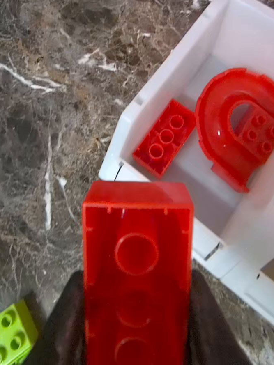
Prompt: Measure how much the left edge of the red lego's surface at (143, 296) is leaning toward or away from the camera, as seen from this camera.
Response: 1° toward the camera

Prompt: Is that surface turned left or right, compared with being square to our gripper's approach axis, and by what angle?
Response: 2° left

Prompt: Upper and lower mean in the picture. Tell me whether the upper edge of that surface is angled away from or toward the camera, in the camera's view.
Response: toward the camera

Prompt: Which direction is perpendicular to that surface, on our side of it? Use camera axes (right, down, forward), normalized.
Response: x=0.00, y=0.16, z=-0.99

